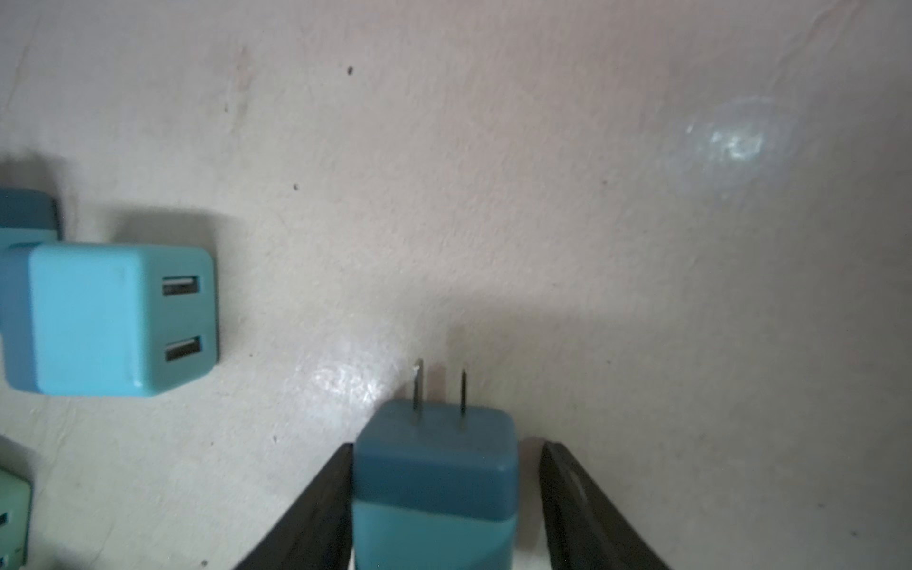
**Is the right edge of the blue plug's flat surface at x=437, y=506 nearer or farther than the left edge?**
nearer

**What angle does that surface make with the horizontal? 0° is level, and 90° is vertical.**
4 deg

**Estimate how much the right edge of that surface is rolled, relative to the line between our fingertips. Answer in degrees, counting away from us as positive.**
-5

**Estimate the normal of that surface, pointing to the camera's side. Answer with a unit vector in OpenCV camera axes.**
x=-0.08, y=0.02, z=-1.00

